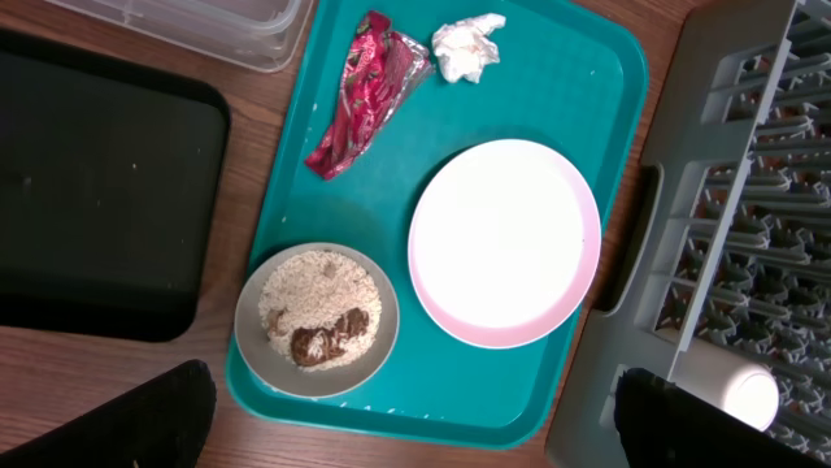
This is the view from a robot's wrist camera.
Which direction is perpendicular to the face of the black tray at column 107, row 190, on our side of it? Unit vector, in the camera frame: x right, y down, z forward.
(0.24, 0.12, -0.96)

